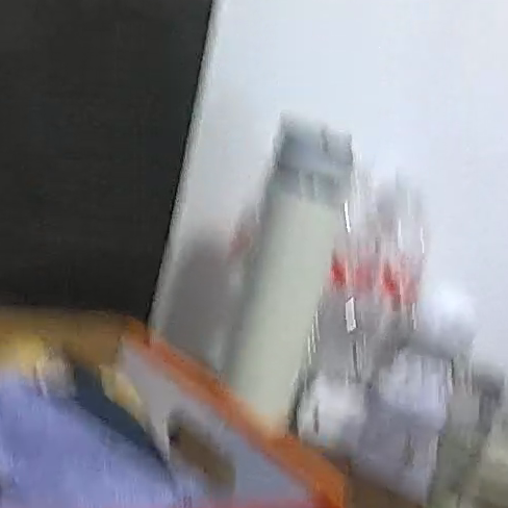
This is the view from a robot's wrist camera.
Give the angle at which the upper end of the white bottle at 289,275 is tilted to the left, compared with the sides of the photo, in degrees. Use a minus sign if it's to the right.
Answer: -13
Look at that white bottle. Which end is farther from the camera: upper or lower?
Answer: the lower end
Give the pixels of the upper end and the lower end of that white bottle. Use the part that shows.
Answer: 319,125 and 252,425
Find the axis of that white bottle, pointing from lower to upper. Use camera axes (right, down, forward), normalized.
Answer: x=0.22, y=-0.97, z=-0.12
